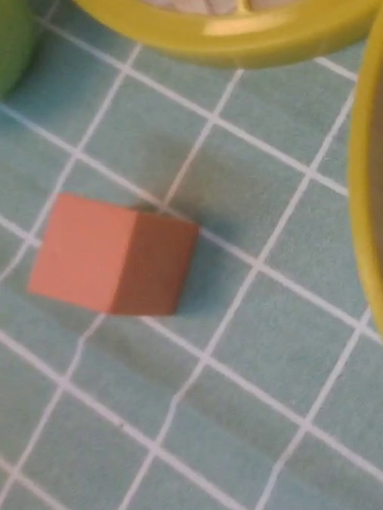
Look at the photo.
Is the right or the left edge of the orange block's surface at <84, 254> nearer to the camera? the right edge
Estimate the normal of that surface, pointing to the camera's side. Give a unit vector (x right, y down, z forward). (-0.62, -0.13, -0.77)
